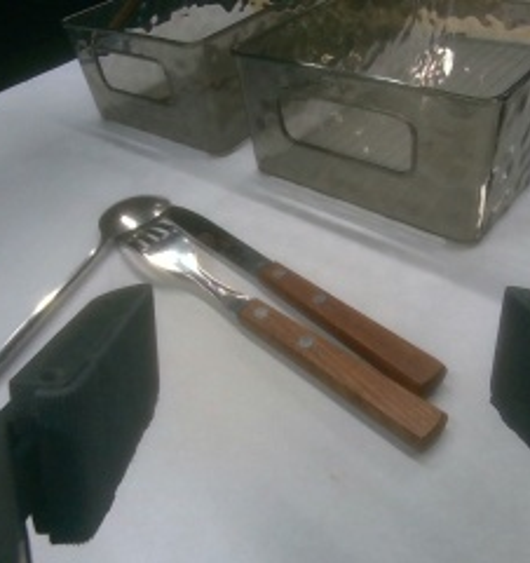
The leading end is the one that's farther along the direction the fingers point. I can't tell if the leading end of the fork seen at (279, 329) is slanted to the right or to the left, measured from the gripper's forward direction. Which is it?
Left
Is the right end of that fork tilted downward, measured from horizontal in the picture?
Yep
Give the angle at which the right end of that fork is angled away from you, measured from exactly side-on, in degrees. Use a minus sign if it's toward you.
-40
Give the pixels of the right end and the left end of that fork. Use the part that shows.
(436, 437) and (127, 225)
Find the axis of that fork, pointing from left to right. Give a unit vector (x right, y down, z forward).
(0.66, 0.40, -0.63)
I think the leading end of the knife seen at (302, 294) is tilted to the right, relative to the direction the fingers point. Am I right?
Nope
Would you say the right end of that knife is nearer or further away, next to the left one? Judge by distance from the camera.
Nearer
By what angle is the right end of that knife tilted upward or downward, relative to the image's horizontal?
33 degrees down
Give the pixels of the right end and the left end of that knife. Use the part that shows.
(438, 384) and (169, 207)
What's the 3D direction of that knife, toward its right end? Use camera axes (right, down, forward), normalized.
(0.62, 0.42, -0.66)
